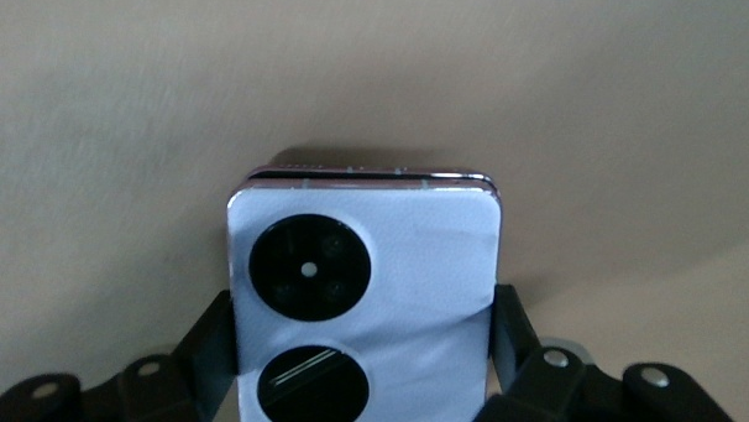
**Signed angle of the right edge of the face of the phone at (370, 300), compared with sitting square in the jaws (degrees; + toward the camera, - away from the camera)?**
-4

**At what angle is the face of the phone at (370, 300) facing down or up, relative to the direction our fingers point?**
4° down

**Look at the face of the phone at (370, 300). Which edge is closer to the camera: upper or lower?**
The upper edge

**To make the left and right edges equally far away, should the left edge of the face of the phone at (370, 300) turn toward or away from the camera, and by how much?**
Turn it 2° away from the camera

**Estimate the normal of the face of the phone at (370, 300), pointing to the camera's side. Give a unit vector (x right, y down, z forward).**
x=0.03, y=0.36, z=-0.93

